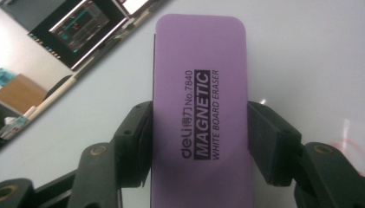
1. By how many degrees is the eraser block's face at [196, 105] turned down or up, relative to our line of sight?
6° up.
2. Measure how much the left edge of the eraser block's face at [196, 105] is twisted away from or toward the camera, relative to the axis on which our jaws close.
2° toward.
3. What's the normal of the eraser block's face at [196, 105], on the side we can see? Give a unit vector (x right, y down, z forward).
[0.04, -0.12, -0.99]
